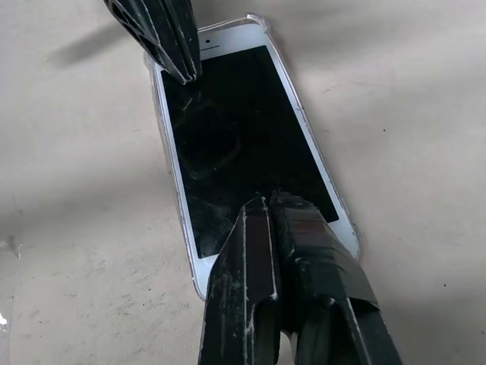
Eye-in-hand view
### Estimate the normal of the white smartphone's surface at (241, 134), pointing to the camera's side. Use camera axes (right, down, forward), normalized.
x=-0.03, y=-0.33, z=-0.94

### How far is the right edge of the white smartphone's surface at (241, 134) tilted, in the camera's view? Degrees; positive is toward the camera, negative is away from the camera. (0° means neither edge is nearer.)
3

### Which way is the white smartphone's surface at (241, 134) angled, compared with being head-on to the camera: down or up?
Up

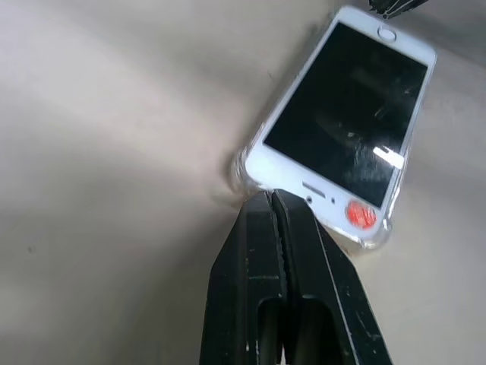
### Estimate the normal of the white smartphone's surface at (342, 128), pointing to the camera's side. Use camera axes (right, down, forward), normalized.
x=0.16, y=-0.43, z=-0.89

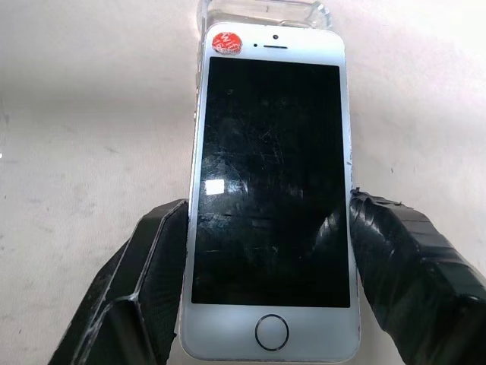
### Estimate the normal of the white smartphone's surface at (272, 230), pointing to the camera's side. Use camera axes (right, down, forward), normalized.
x=0.06, y=-0.29, z=-0.95

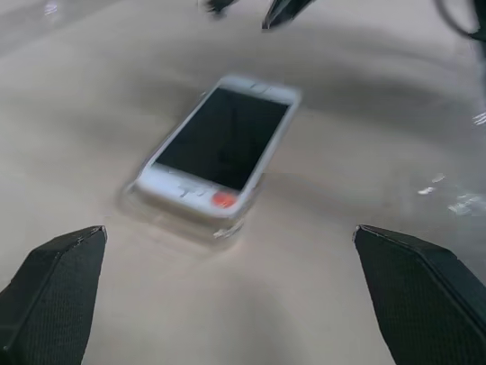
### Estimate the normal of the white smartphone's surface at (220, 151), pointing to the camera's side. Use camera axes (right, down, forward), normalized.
x=0.20, y=-0.73, z=-0.66

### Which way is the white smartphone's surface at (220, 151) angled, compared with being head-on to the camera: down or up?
Up

